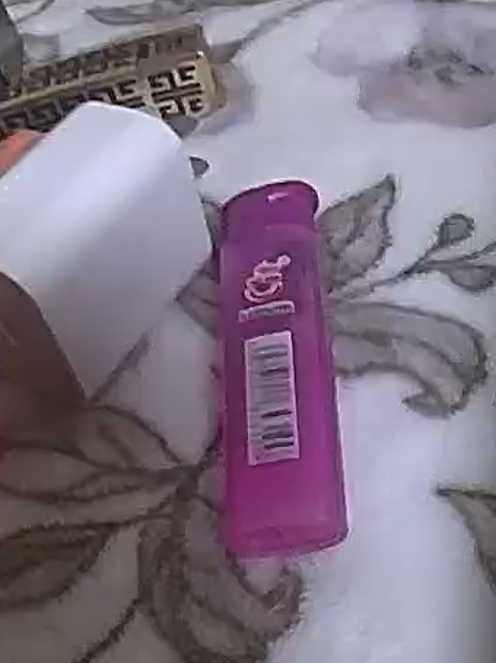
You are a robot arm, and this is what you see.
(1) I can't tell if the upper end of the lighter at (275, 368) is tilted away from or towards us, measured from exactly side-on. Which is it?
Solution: Away from us.
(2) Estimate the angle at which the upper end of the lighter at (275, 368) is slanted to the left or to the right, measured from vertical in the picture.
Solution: To the left by 4°.
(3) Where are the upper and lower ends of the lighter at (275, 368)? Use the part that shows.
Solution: (262, 183) and (287, 554)
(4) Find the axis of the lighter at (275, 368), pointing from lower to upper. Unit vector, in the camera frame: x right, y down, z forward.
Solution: x=-0.04, y=-0.77, z=0.63
